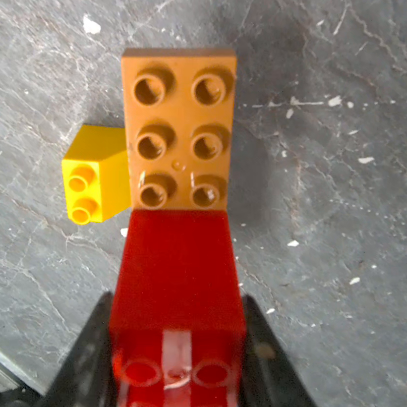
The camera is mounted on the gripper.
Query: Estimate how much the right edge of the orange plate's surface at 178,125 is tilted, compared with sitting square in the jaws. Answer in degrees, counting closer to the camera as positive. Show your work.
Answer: Normal (right, down, forward): x=0.04, y=0.59, z=-0.81
Line between the fingertips: x=1.00, y=0.00, z=0.06
Result: 0
